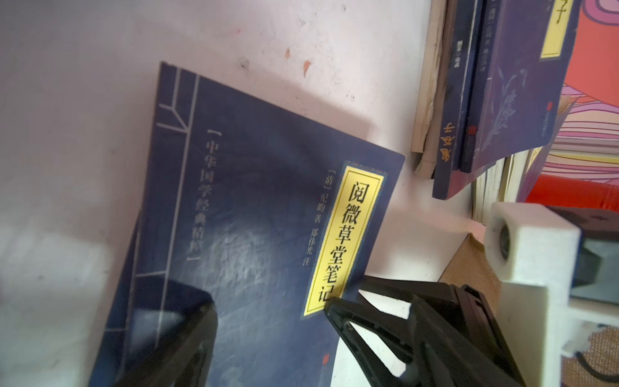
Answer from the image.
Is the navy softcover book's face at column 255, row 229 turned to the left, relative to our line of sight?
no

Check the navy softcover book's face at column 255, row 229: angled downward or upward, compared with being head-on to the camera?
downward

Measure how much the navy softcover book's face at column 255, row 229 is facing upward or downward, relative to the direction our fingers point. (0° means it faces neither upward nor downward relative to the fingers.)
5° upward

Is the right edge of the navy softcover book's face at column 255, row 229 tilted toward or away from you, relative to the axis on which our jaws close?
away from me

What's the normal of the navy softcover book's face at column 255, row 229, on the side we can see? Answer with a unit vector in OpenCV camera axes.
x=0.59, y=0.31, z=-0.75

